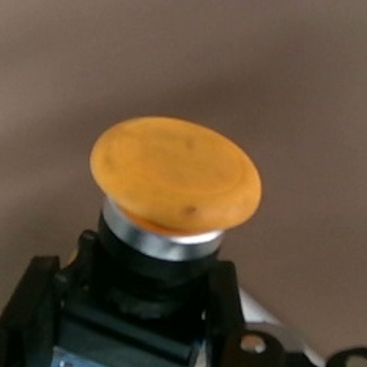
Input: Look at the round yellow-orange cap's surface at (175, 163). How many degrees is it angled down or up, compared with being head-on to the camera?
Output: 51 deg up
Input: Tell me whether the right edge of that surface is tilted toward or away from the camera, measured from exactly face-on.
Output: away
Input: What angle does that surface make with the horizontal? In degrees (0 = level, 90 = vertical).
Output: 77 deg
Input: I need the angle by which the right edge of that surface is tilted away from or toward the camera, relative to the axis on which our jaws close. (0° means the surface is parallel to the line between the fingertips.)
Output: 11 deg away
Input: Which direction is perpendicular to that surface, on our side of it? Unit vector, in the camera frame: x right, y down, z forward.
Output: (0.19, -0.75, -0.64)
